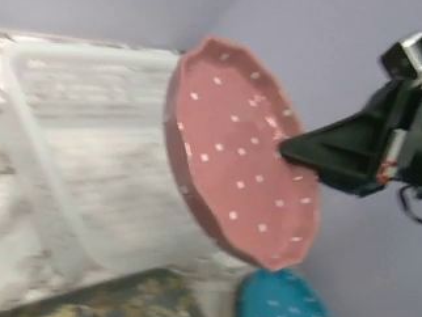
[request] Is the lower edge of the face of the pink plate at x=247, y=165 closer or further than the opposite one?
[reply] Closer
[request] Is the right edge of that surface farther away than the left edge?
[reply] Yes
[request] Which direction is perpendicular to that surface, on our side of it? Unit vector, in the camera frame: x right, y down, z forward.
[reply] (0.76, -0.36, -0.54)
